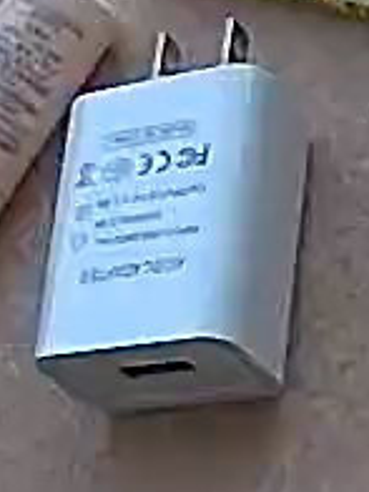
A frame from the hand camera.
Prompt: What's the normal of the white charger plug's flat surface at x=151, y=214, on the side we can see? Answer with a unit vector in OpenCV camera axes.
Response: (-0.47, -0.44, -0.77)

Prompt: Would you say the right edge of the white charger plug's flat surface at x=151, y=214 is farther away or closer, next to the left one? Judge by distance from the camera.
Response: Closer

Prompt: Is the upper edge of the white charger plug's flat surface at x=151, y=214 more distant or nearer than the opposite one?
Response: More distant

